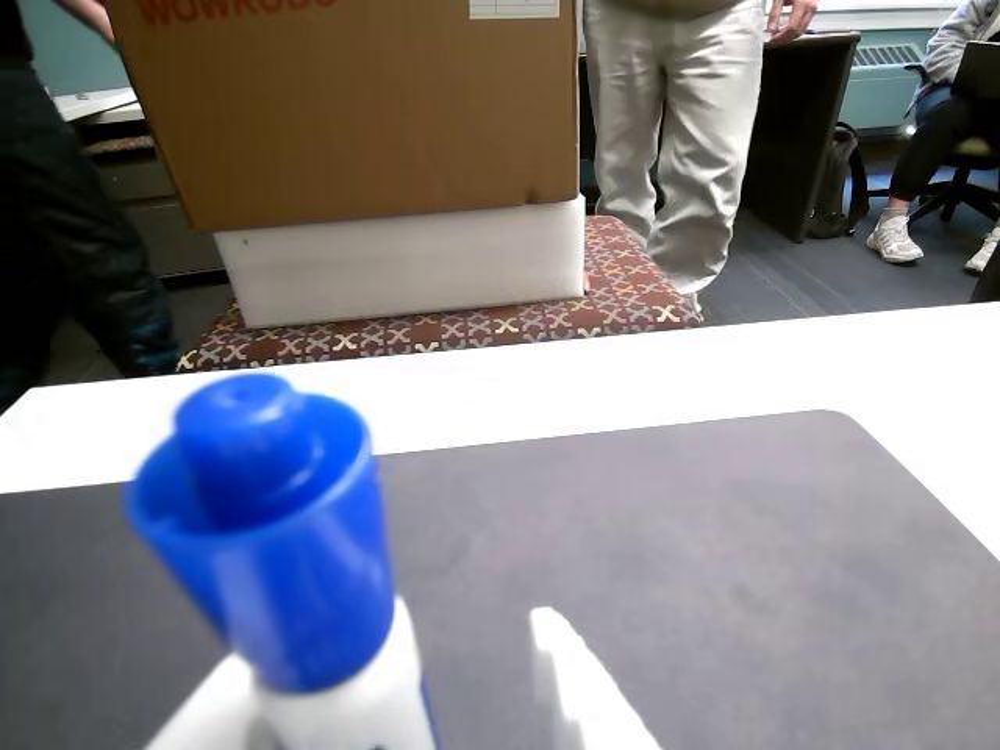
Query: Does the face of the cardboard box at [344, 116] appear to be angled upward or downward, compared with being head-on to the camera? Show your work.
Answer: Normal (right, down, forward): [0.04, 0.56, -0.83]
Result: down
